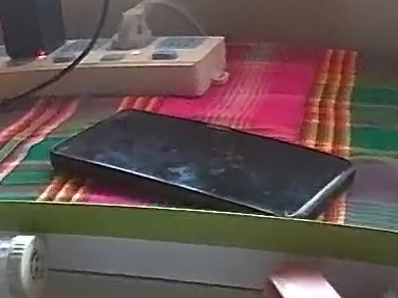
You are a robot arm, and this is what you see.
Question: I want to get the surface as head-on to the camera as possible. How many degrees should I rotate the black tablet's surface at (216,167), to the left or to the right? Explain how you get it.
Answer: Normal (right, down, forward): (-0.06, -0.90, -0.43)
Result: Turn it 5° right

